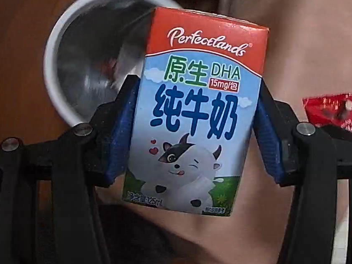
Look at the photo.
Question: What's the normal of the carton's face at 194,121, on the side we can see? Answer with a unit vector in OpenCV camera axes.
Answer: [-0.03, 0.25, -0.97]

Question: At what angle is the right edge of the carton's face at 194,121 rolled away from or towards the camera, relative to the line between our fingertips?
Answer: Away by 1°

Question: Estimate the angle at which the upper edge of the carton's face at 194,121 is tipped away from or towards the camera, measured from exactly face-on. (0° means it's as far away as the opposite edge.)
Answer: Towards by 12°

